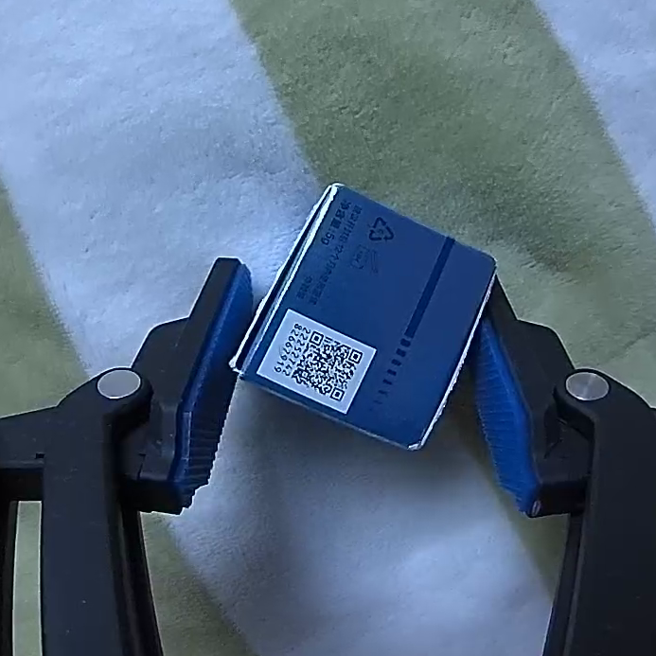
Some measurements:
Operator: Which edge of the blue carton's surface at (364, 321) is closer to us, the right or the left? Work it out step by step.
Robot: Normal (right, down, forward): (0.09, 0.02, -1.00)
Result: The left edge.
